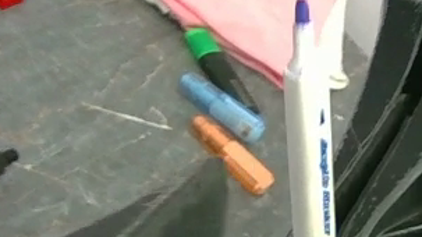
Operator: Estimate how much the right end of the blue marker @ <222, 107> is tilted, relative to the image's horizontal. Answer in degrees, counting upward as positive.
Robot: -36
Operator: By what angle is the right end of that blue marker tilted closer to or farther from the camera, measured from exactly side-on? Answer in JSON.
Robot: {"direction": "closer", "degrees": 15}
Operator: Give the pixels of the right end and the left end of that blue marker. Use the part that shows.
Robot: <261, 136> and <181, 77>
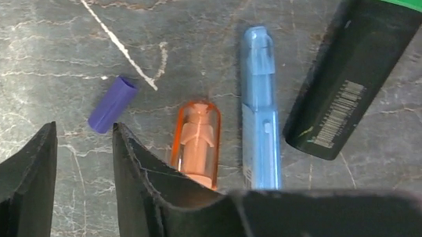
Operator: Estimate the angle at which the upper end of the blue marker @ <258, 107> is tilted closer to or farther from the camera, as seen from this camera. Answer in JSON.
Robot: {"direction": "closer", "degrees": 17}
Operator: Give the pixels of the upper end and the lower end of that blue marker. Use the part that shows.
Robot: <253, 27> and <263, 189>
